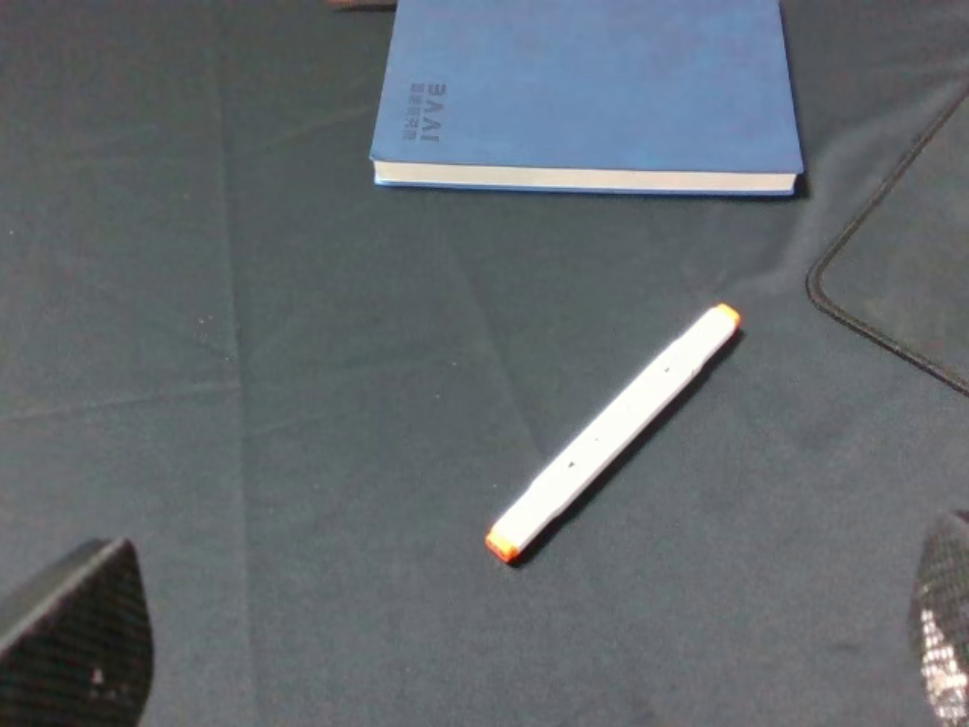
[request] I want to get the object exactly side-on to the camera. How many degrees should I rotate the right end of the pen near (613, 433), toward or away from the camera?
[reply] turn it 23 deg toward the camera
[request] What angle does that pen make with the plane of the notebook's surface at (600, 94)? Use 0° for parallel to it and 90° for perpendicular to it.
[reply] 0 deg
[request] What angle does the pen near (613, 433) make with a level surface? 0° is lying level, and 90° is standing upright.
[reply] 2 deg
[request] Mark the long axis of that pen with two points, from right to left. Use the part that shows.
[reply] (738, 313) and (492, 550)
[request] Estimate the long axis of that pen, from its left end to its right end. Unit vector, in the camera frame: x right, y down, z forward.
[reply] [0.71, -0.62, 0.33]
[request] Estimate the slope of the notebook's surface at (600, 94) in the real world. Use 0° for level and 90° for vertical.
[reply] 3 deg
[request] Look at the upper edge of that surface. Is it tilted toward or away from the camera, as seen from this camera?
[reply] away from the camera
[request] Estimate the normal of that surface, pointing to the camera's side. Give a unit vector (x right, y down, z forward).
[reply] [-0.07, -0.53, -0.84]
